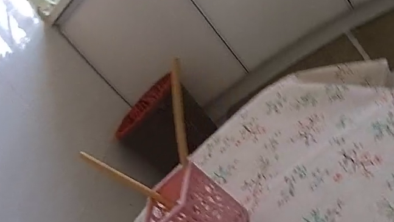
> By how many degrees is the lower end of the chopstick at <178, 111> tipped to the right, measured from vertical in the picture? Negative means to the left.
5
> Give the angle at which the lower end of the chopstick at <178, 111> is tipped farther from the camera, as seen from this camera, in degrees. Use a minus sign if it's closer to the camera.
-2
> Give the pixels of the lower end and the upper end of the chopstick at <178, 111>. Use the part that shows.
<185, 165> and <175, 57>
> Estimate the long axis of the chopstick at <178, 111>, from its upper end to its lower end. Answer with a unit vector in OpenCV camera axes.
(0.14, 0.99, -0.03)
